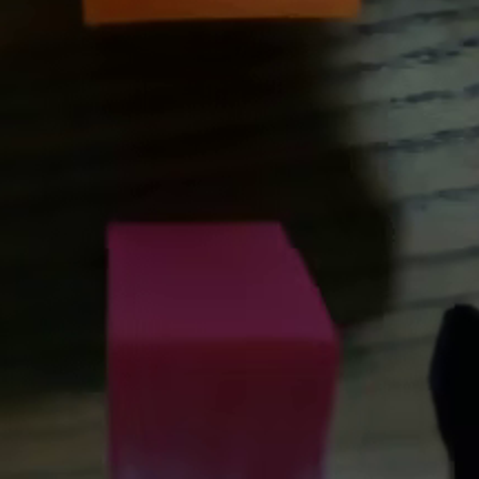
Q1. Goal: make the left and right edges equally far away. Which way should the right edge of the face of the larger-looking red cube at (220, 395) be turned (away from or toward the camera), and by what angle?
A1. Turn it toward the camera by 7 deg.

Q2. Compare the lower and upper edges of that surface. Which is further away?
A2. Lower.

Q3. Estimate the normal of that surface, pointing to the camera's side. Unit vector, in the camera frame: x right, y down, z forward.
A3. (0.13, 0.47, -0.87)

